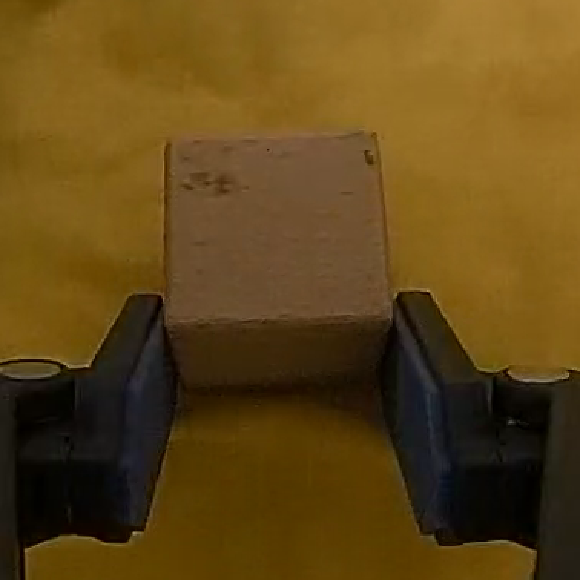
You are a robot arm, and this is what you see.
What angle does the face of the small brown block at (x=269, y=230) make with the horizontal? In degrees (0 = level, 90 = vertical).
6°

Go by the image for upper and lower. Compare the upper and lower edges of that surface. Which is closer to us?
lower

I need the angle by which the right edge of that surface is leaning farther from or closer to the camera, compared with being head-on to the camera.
0°

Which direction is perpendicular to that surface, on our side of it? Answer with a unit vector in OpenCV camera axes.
x=0.01, y=-0.48, z=-0.88

